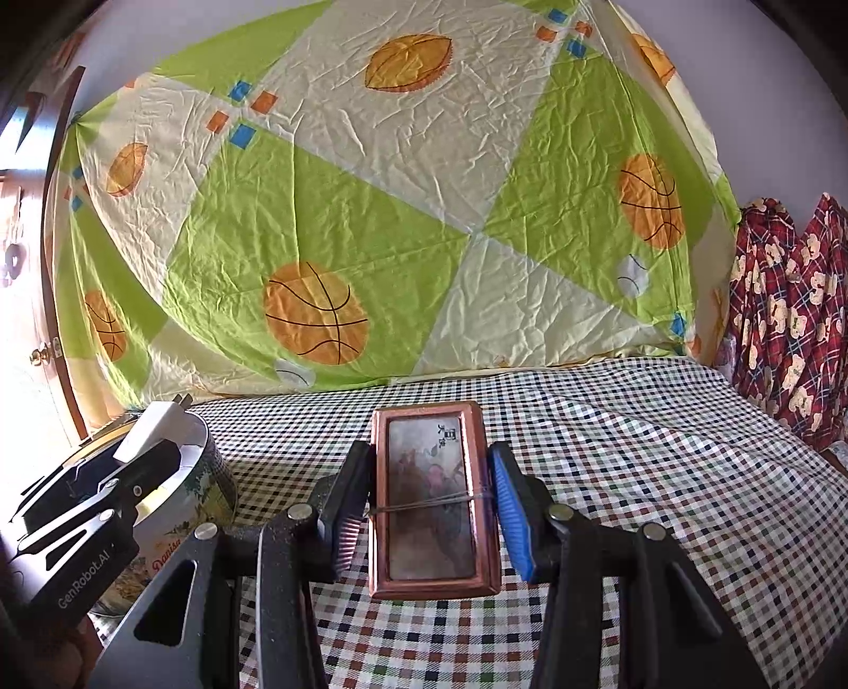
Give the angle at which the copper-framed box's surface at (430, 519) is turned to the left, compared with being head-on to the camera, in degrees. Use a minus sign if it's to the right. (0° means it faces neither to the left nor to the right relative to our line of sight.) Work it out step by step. Normal (right, down, forward): (-0.13, -0.64, -0.76)
Result: 7
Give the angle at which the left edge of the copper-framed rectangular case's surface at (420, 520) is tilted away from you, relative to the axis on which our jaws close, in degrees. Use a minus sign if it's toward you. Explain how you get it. Normal (right, down, forward): (-0.13, -0.63, -0.76)
Line between the fingertips: (1.00, 0.00, -0.01)
Result: 7
